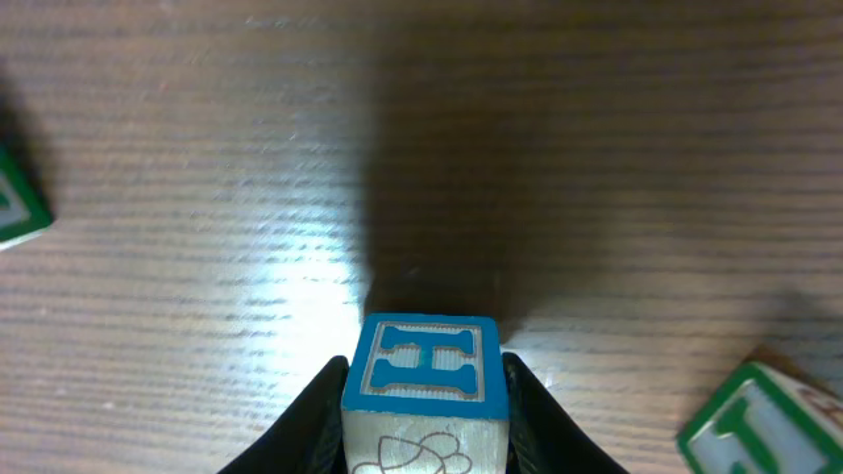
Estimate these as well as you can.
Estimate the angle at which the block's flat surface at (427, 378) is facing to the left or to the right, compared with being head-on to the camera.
right by 4°

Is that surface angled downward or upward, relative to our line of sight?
up

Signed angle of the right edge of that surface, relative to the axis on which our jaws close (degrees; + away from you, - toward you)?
2

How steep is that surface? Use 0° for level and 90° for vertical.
78°

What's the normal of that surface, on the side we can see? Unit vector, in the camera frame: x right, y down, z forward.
x=0.04, y=-0.86, z=-0.50

